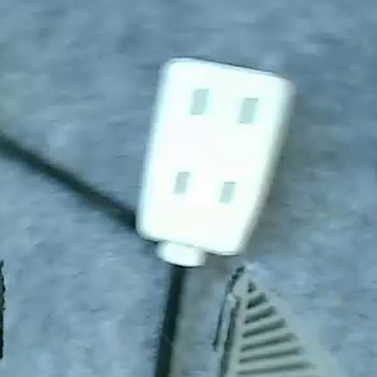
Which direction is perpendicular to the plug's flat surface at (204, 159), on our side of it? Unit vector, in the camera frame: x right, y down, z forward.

(-0.01, 0.29, -0.96)

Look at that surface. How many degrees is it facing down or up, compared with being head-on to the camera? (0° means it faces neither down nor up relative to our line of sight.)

14 degrees down

